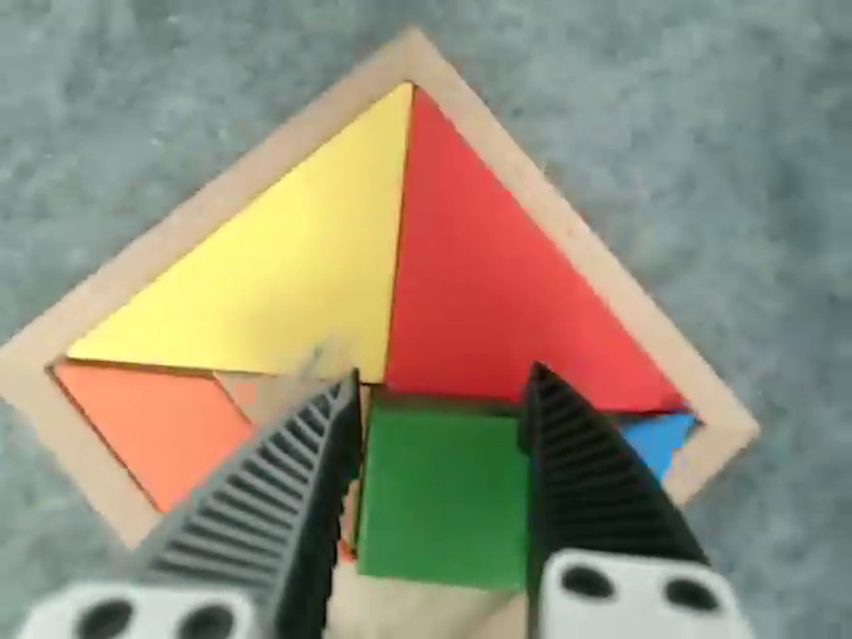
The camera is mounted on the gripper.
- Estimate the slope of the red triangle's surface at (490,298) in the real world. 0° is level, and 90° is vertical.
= 1 deg
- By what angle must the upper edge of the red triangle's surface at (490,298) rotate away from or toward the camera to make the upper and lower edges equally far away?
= turn it toward the camera by 7 deg
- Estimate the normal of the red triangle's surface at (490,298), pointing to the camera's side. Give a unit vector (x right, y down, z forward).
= [0.04, -0.08, -1.00]
